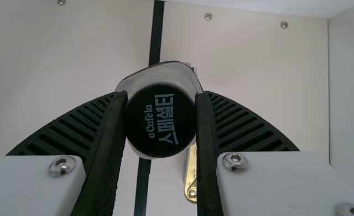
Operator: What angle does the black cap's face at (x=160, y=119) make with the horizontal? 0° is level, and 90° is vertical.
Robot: 21°.
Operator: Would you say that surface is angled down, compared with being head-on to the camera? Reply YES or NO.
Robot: YES
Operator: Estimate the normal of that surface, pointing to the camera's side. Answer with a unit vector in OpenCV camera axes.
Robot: x=0.02, y=0.34, z=-0.94
